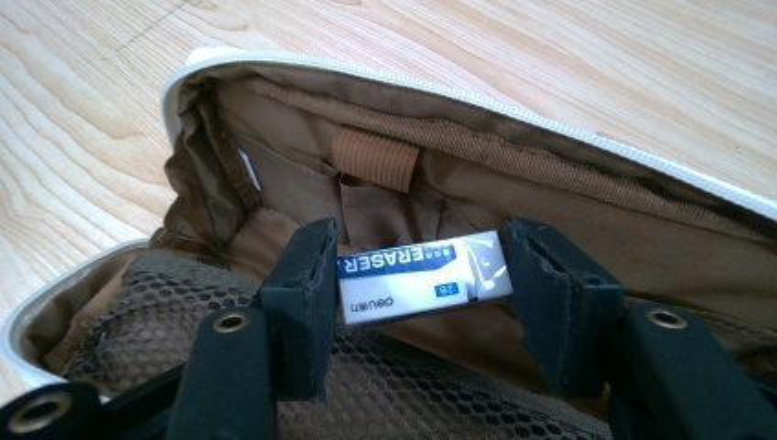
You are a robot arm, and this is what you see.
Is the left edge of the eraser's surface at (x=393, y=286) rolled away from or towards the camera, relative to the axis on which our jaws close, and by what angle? away by 4 degrees
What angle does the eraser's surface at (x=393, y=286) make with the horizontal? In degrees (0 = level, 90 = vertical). 7 degrees
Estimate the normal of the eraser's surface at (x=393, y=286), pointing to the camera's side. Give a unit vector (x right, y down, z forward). [-0.06, -0.29, -0.96]
